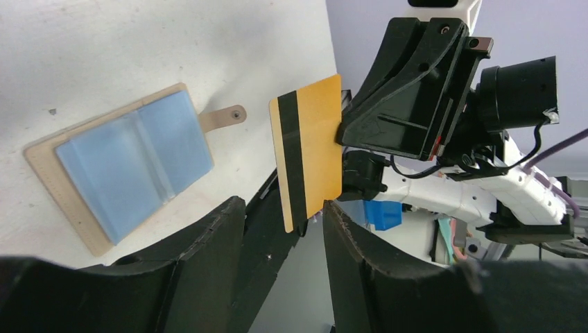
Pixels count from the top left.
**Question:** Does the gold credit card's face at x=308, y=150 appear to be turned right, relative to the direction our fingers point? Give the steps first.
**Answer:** Normal (right, down, forward): (0.59, 0.35, -0.72)
Fingers: (0.01, -0.77, 0.64)
Result: yes

